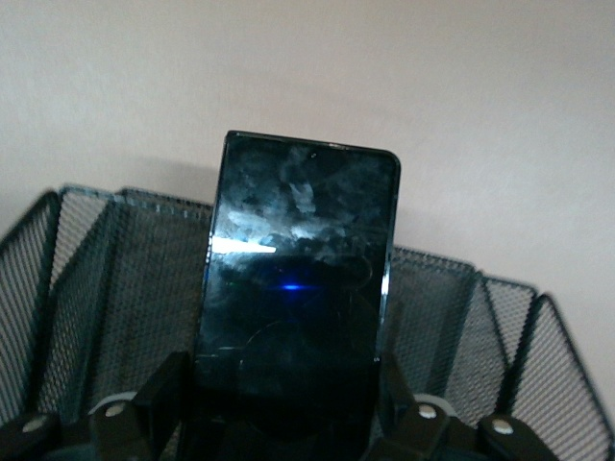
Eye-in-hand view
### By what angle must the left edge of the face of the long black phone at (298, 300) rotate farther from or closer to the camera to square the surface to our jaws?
0 degrees

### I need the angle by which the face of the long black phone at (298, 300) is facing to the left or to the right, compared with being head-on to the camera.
1 degree left

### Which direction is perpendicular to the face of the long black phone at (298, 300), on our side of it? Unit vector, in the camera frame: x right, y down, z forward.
[0.01, -0.04, -1.00]

